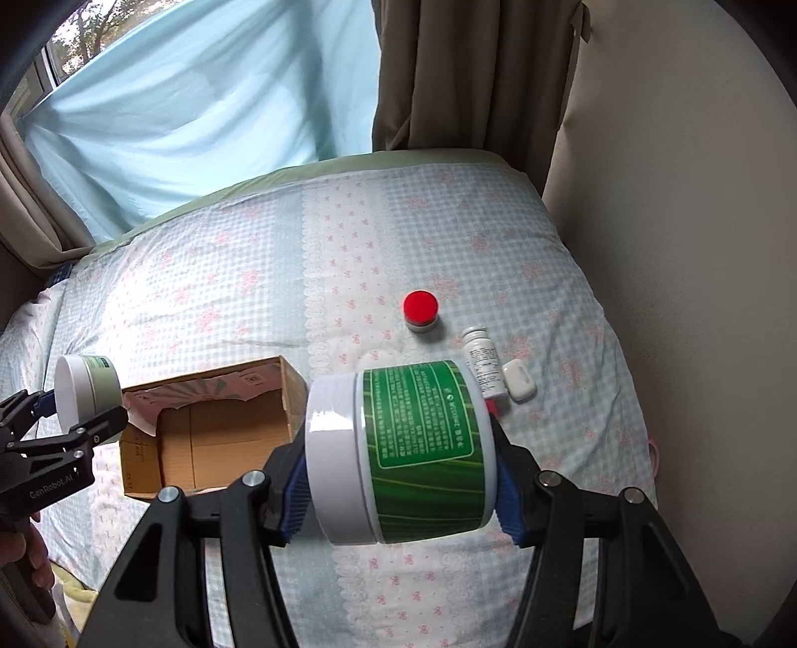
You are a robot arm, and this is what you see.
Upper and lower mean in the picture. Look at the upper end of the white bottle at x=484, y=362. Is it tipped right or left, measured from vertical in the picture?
left
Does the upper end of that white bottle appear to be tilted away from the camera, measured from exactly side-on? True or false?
true
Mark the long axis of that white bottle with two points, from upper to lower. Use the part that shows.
x=471, y=326 and x=497, y=399
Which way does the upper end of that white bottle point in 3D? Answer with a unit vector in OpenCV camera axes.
[-0.22, -0.85, 0.48]
